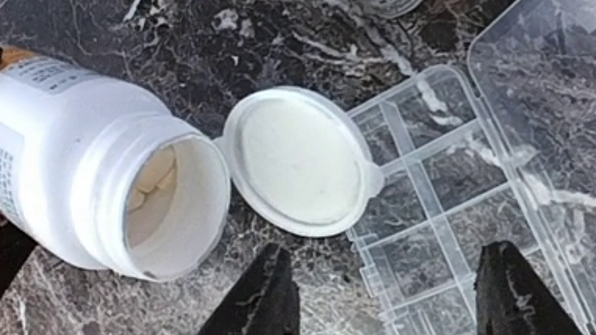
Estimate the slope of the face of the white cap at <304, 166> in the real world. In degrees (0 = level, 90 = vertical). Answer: 25 deg
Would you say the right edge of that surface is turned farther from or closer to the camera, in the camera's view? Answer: closer to the camera
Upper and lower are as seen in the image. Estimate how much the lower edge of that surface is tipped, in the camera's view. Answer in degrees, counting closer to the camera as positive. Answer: -25
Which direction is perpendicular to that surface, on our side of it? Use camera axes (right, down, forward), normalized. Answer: x=-0.46, y=0.37, z=-0.81
